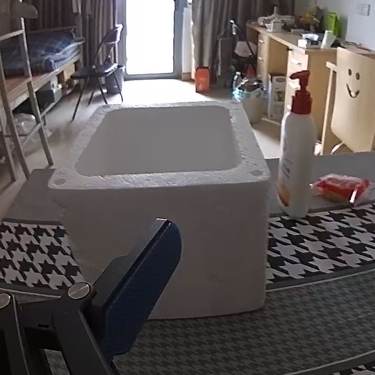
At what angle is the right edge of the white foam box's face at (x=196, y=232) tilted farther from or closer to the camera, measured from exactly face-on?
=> 3° farther.
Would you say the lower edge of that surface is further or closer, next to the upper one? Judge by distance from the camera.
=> Further.
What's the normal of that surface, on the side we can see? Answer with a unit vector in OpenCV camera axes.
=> [0.01, 0.56, -0.83]
